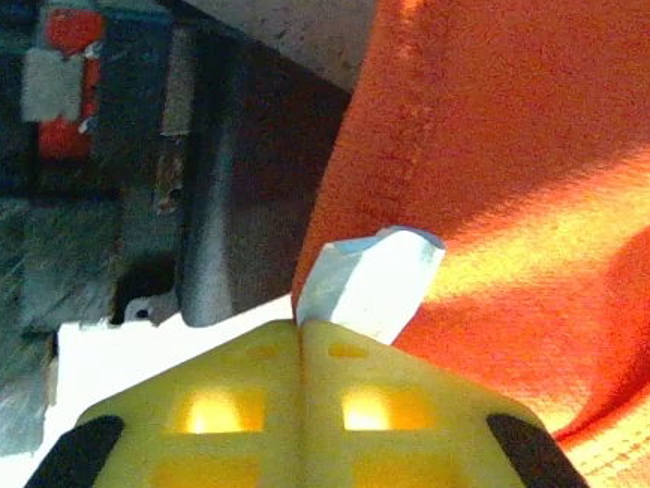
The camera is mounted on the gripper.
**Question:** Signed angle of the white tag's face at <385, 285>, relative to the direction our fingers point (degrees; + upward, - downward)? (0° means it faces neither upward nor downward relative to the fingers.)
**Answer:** 10

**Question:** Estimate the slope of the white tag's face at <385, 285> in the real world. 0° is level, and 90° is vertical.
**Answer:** 43 deg

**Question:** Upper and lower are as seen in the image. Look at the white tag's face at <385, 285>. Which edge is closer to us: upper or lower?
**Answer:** Upper

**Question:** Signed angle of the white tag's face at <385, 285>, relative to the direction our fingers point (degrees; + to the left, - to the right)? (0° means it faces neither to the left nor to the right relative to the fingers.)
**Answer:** -33

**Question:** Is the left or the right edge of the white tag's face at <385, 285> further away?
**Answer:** Right

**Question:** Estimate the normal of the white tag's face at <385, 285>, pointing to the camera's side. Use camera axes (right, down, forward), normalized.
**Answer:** x=0.58, y=0.37, z=-0.73

